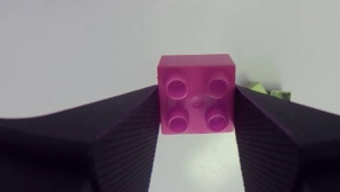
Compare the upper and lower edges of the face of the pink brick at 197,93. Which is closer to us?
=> Upper
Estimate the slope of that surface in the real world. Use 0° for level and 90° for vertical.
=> 22 deg
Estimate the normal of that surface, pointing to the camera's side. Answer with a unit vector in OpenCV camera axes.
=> (-0.09, 0.42, -0.90)
